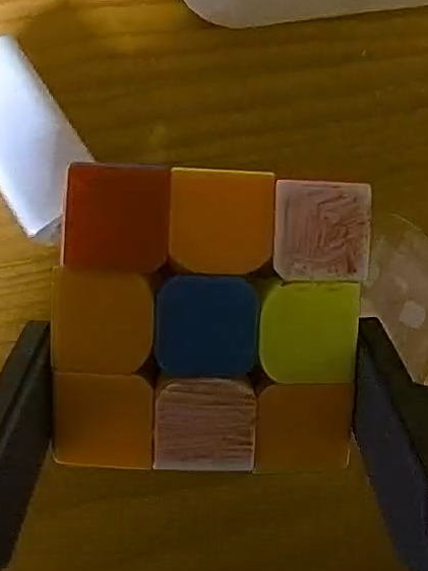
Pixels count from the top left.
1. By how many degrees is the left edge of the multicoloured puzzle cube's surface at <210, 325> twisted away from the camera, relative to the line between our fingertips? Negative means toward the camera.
-2
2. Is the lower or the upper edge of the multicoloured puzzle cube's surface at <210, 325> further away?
Lower.
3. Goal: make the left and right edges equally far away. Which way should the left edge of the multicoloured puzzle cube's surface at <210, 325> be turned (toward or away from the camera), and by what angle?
Turn it away from the camera by 4°.
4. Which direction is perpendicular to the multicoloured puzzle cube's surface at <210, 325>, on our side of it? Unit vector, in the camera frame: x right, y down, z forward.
x=0.07, y=0.14, z=-0.99
